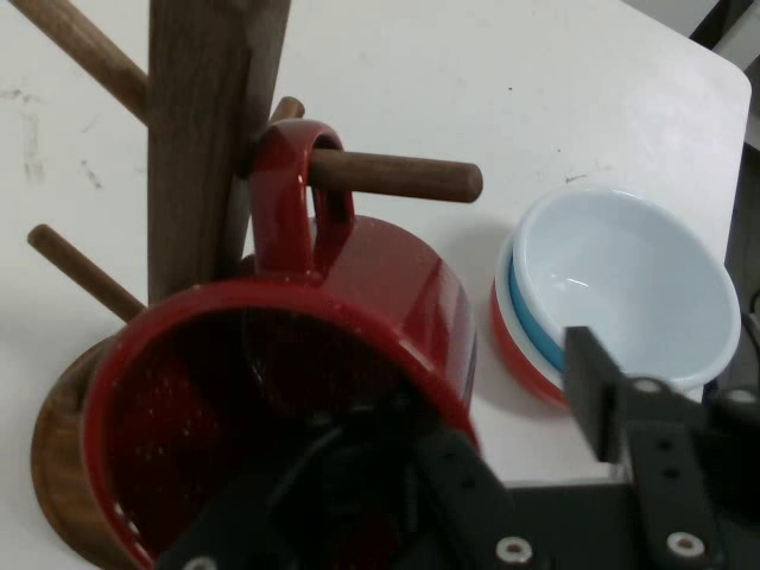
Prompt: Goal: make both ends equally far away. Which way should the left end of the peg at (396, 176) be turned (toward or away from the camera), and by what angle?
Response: turn it toward the camera by 21°

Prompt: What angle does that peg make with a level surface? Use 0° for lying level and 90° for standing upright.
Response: 29°

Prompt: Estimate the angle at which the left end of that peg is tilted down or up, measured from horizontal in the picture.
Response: up by 6°

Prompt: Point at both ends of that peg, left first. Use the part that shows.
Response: (309, 167) and (483, 185)

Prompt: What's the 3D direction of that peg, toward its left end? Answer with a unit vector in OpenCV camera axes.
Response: (-0.92, -0.15, 0.35)

